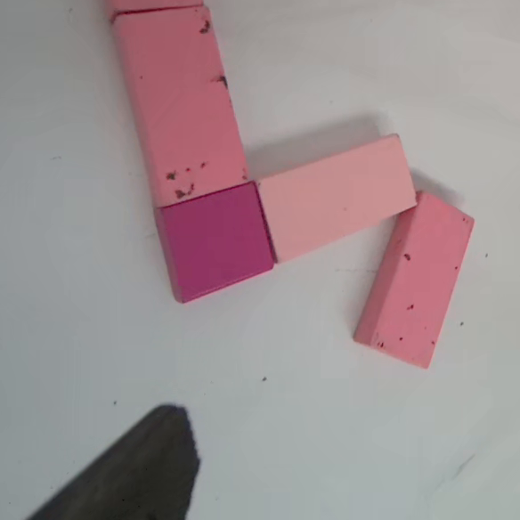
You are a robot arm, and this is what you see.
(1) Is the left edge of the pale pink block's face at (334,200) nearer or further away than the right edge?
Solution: Nearer.
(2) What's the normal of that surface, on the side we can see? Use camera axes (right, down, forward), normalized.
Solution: x=0.29, y=0.04, z=-0.96
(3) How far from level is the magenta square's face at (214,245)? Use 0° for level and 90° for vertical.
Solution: 2°.
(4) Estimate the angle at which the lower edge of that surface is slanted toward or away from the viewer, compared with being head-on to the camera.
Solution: 2° away.
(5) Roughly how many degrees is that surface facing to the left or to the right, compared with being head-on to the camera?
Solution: 14° right.
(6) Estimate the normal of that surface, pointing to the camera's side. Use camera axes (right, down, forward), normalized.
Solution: x=0.31, y=0.04, z=-0.95
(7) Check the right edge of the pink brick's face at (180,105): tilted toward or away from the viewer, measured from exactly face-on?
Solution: Away.
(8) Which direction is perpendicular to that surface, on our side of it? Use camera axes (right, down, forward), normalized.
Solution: x=0.30, y=0.03, z=-0.95
